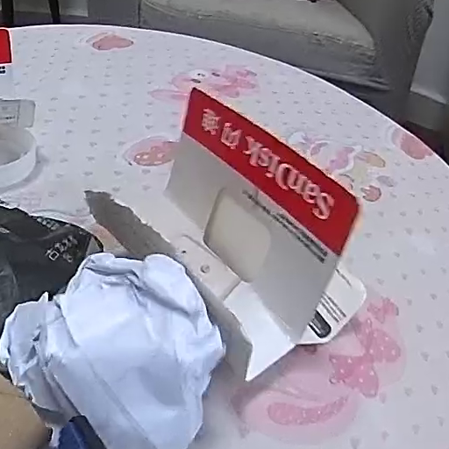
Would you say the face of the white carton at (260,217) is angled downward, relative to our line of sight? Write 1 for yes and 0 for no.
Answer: 1
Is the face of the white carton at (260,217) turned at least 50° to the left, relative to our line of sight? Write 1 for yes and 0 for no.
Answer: 0
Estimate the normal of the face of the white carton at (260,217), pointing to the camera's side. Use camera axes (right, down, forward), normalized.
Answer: x=-0.66, y=0.29, z=-0.69
